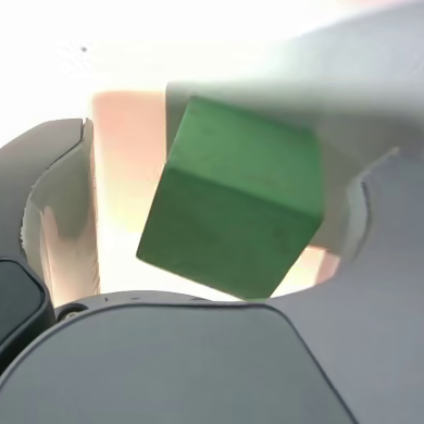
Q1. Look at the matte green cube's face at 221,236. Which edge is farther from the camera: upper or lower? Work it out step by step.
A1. Normal (right, down, forward): [-0.11, 0.59, -0.80]
Result: lower

